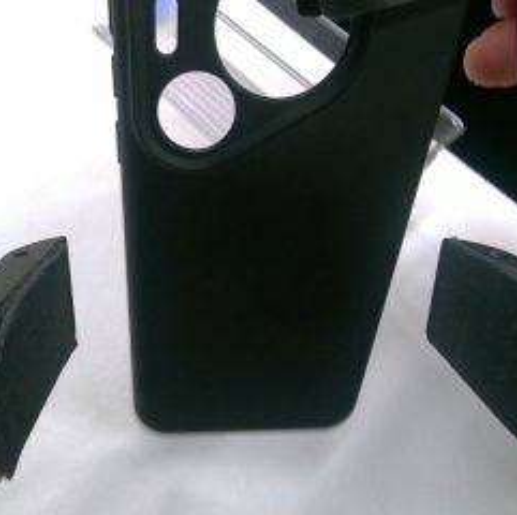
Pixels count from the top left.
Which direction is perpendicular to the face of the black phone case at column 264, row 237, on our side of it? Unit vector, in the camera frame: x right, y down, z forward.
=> [0.21, 0.46, -0.86]
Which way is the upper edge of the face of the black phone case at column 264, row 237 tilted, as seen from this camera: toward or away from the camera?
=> toward the camera
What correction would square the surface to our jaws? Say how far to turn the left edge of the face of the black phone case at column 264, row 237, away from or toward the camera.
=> turn it away from the camera by 6 deg
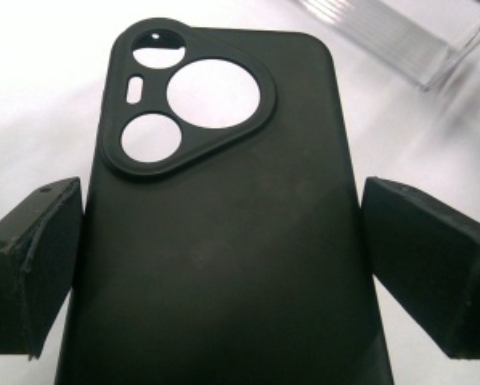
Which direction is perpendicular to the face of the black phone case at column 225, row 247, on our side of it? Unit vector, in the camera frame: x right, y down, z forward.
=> [0.12, -0.35, -0.93]
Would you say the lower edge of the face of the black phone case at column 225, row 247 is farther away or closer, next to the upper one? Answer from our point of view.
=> closer
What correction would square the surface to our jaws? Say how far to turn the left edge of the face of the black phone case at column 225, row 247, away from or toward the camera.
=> turn it toward the camera by 2 deg
